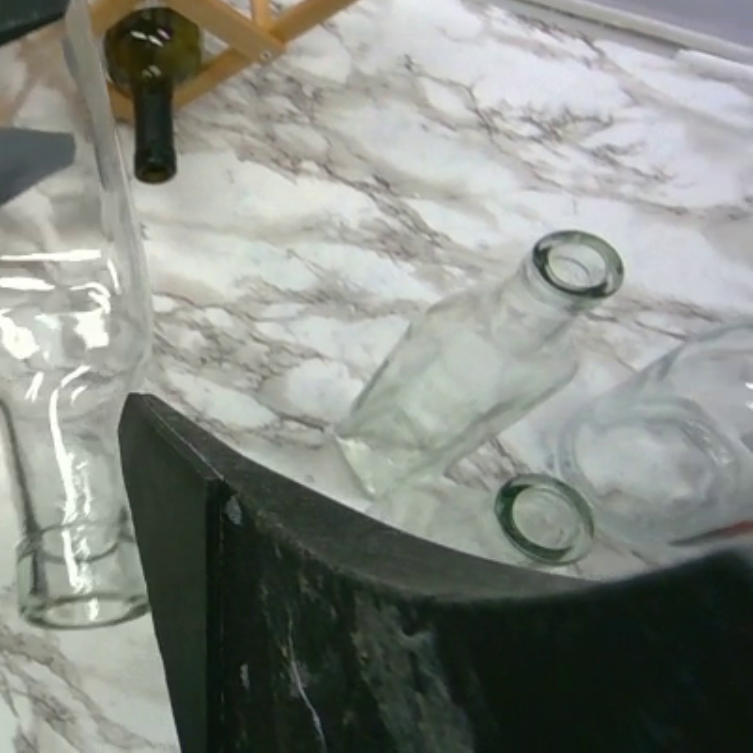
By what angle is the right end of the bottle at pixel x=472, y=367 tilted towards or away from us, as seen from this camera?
Towards by 62°
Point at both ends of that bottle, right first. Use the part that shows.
x=608, y=244 and x=352, y=475
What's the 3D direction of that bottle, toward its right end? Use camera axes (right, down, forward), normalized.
(0.28, -0.36, -0.89)
